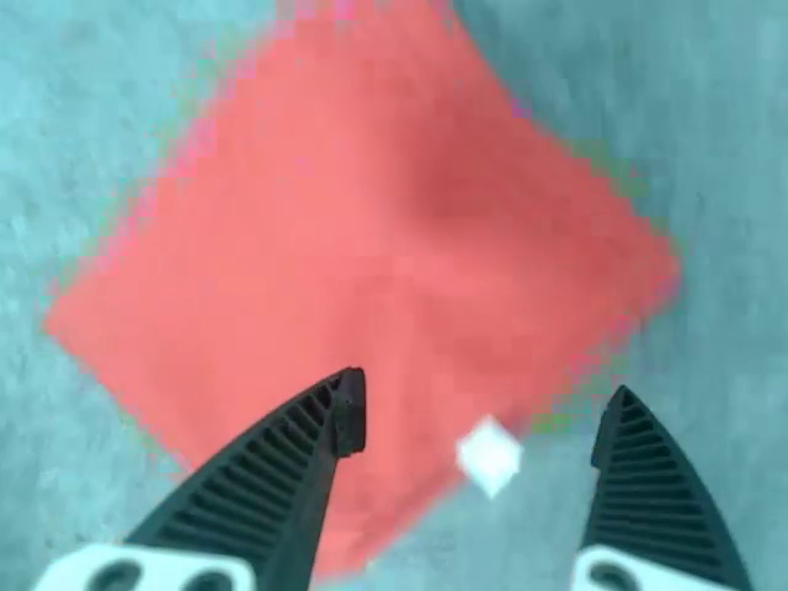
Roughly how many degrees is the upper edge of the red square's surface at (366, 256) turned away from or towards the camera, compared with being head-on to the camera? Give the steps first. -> Normal (right, down, forward): [-0.14, 0.14, -0.98]
Result: 4° towards the camera
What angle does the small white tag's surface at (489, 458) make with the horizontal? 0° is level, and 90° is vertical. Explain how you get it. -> Normal (right, down, forward): [-0.13, 0.18, -0.97]
Up: [-0.13, 0.14, -0.98]
Result: 2°
